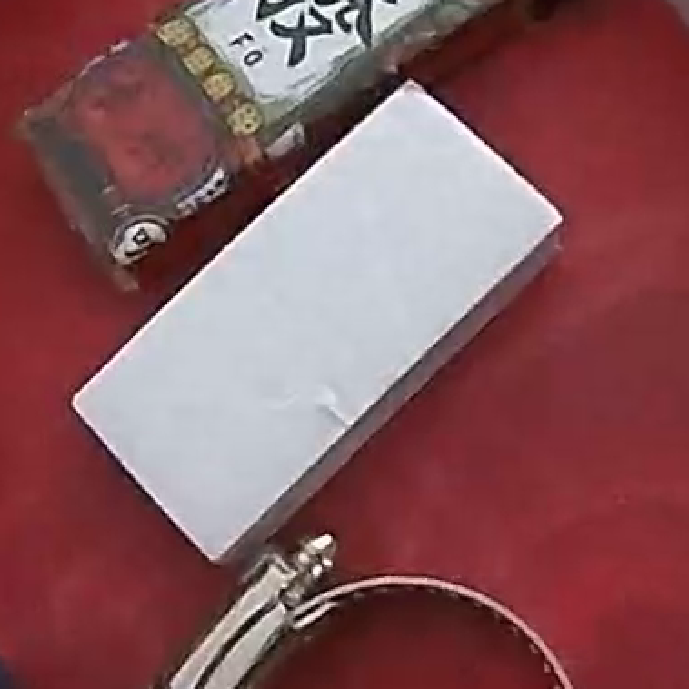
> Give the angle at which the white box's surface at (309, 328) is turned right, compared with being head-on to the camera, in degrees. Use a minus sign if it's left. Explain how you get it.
Normal (right, down, forward): [-0.12, -0.23, -0.97]
Result: -9
